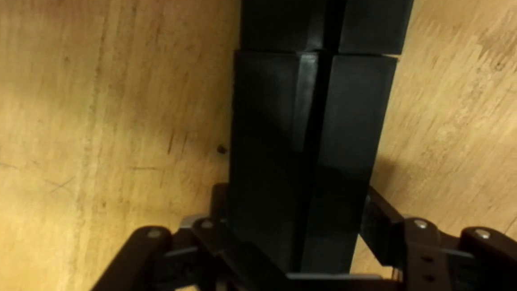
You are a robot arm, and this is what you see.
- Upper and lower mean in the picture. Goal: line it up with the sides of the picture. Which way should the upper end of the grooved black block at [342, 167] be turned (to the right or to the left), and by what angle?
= turn it 9 deg to the left
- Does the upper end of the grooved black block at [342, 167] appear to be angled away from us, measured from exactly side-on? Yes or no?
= no
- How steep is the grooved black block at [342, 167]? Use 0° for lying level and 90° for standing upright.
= 2 deg
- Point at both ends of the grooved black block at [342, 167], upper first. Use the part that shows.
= [361, 55] and [324, 278]
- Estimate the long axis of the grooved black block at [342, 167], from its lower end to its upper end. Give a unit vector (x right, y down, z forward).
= (0.06, -0.95, -0.31)
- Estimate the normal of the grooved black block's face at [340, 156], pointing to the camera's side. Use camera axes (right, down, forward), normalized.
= (0.18, 0.32, -0.93)
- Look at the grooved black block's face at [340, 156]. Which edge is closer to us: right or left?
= the left edge
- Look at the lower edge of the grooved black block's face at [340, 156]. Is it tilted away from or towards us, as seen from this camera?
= away from us
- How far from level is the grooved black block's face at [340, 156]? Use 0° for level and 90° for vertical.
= 4 deg
